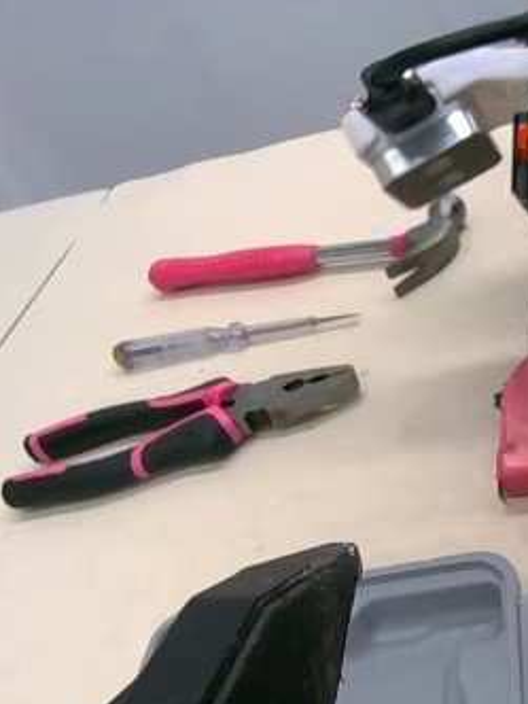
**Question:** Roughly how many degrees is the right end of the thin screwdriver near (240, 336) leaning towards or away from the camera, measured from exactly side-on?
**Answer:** towards by 24 degrees

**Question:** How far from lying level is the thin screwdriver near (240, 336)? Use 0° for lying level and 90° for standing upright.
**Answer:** 3 degrees

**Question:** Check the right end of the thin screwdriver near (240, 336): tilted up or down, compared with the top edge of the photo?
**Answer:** up

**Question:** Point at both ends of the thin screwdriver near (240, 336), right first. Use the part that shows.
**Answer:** (357, 316) and (113, 358)

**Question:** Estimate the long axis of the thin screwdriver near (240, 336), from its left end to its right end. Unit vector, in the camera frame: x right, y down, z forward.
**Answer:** x=0.91, y=-0.18, z=-0.38

